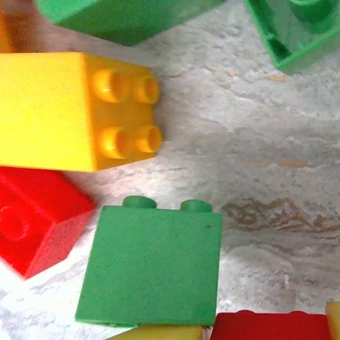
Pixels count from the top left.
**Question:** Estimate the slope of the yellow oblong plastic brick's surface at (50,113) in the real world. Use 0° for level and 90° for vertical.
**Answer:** 1 degree.

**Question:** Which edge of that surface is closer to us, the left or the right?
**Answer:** Right.

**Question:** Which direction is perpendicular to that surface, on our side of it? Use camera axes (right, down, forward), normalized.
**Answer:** [-0.48, 0.16, -0.86]

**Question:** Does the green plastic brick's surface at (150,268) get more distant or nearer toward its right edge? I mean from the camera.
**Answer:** Nearer.

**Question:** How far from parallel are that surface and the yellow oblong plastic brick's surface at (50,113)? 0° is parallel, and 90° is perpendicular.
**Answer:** 39 degrees.

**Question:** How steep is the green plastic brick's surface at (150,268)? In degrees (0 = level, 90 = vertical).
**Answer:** 41 degrees.

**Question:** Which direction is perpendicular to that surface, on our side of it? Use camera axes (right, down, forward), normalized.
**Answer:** [-0.13, -0.41, -0.90]

